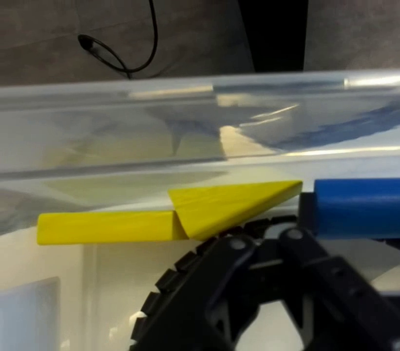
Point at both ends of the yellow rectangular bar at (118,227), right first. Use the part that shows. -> (187,225) and (37,229)
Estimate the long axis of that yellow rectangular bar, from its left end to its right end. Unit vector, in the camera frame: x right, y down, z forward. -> x=0.97, y=-0.02, z=-0.23
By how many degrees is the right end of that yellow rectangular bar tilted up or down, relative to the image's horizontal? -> Up by 1 deg.
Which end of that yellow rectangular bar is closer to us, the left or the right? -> The right end.
